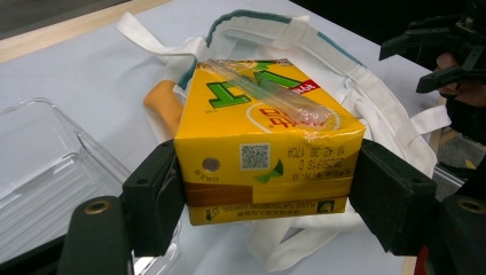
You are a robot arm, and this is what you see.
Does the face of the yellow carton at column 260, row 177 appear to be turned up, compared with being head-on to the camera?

No

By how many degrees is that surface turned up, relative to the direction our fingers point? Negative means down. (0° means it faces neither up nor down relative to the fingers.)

-6

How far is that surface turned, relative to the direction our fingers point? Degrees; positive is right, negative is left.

3

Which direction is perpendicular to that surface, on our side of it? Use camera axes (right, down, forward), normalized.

(0.05, 0.41, -0.91)

